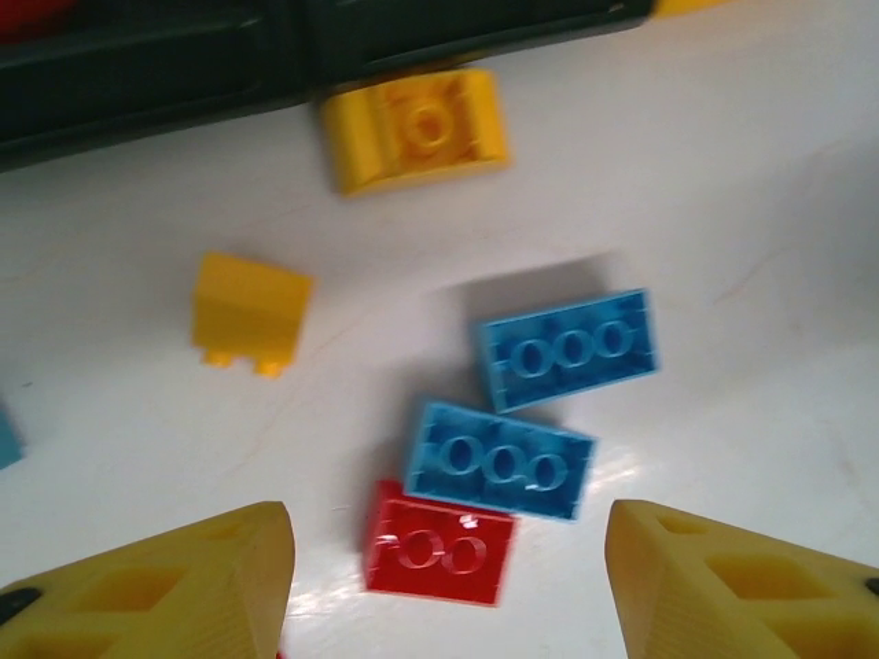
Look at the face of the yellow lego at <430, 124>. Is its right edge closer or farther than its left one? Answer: Farther.
